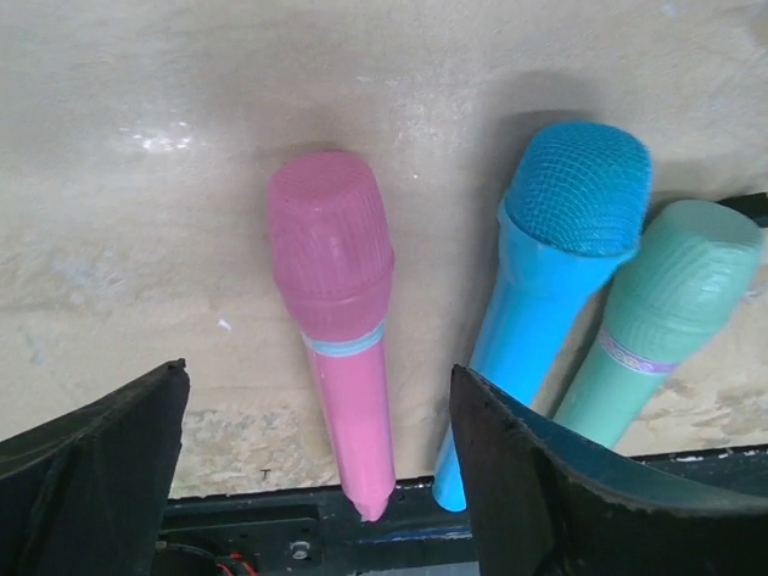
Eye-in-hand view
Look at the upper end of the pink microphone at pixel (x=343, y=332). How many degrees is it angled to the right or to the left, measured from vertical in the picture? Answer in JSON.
{"direction": "left", "degrees": 9}
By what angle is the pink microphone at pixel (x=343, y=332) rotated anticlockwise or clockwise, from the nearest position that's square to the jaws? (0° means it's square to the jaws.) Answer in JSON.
{"direction": "anticlockwise", "degrees": 6}
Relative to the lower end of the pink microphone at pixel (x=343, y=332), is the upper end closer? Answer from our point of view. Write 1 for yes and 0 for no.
1
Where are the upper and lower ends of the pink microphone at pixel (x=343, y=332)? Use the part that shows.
(x=316, y=153) and (x=371, y=520)
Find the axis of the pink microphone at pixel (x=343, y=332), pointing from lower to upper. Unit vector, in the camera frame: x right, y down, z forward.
[-0.05, -0.73, -0.68]
